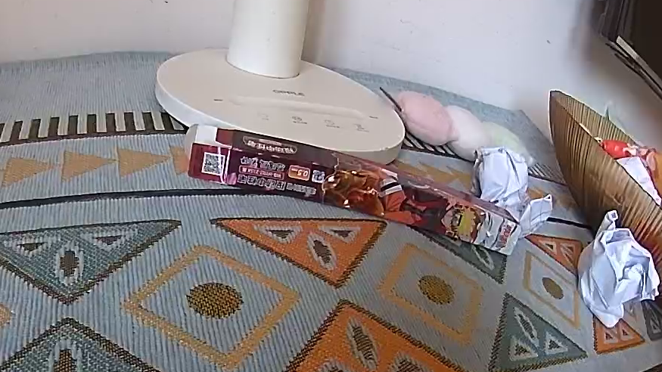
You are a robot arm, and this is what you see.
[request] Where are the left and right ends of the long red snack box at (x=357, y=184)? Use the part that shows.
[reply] (x=188, y=150) and (x=519, y=240)
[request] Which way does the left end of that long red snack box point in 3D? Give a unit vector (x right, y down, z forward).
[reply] [-0.96, -0.20, -0.21]
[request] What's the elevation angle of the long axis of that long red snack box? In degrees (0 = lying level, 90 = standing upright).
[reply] 1 deg
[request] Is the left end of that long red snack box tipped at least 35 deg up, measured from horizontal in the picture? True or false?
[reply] false
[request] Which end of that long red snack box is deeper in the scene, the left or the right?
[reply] right
